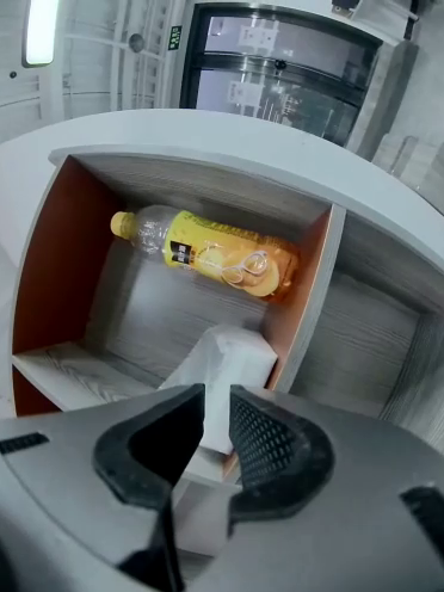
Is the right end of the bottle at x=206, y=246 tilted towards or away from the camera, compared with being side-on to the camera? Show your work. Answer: Ends: right x=293, y=279; left x=111, y=218
Axis, left to right (right, down, forward): x=0.93, y=0.36, z=-0.11
Result: Towards
